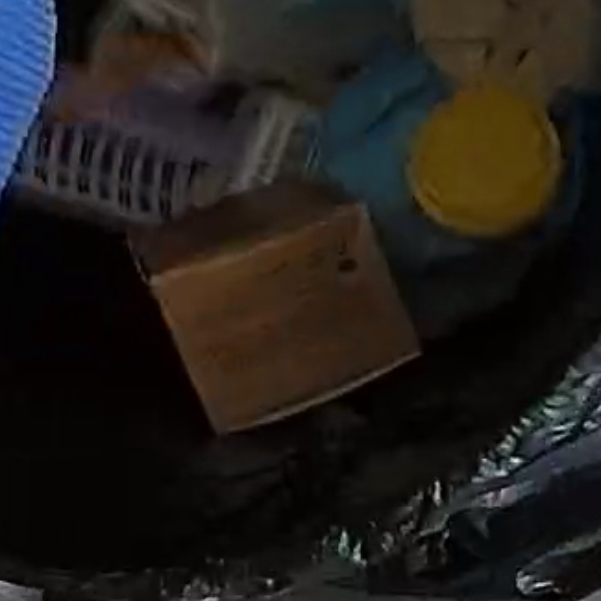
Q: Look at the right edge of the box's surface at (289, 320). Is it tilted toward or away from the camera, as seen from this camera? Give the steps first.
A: Normal (right, down, forward): [0.26, 0.26, -0.93]
Result: away
